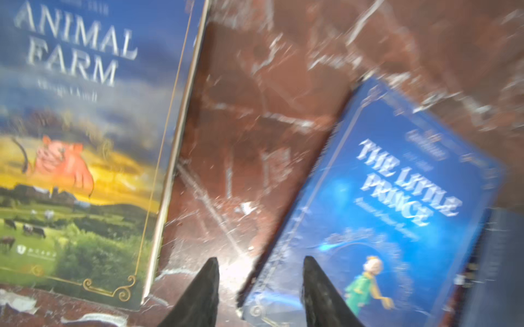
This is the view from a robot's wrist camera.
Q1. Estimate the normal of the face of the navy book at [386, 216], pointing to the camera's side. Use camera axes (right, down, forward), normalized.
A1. x=0.06, y=0.03, z=-1.00

